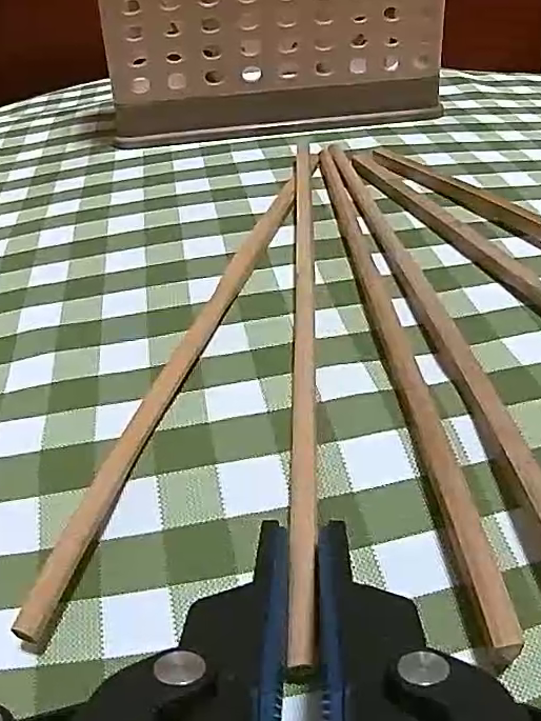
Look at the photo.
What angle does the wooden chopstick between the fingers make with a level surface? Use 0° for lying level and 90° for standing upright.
2 deg

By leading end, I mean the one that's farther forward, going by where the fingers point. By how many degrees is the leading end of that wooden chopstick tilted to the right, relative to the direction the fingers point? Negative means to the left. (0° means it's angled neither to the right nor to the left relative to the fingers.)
1

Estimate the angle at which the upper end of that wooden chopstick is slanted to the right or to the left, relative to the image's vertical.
0 deg

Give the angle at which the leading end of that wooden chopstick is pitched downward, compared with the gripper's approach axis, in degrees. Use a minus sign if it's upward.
-24

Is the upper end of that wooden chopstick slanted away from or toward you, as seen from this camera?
away

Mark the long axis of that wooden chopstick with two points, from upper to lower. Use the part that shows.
column 303, row 145 and column 303, row 674

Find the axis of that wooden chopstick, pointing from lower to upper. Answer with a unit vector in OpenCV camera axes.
[0.04, -0.61, 0.79]

